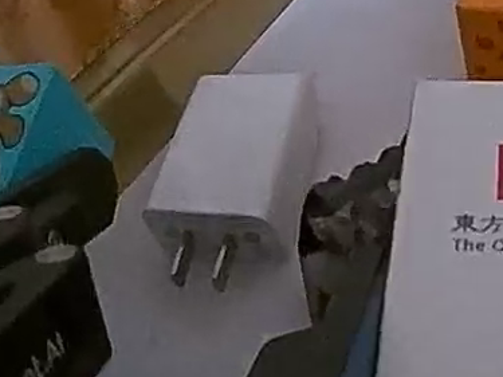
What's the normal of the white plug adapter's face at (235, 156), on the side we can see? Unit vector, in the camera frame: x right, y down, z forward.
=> x=-0.27, y=-0.61, z=-0.74
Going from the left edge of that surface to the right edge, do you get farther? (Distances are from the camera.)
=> No
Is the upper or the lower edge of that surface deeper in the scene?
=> Upper
